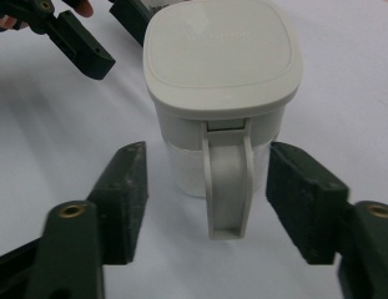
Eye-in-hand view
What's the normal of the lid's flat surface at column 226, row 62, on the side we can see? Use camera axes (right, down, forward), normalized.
x=-0.08, y=-0.54, z=-0.84
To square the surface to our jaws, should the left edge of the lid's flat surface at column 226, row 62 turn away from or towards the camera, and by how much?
Turn it 6 deg towards the camera
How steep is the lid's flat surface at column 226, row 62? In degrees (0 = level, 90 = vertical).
2 deg
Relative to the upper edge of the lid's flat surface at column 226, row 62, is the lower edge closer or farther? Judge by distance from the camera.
Closer
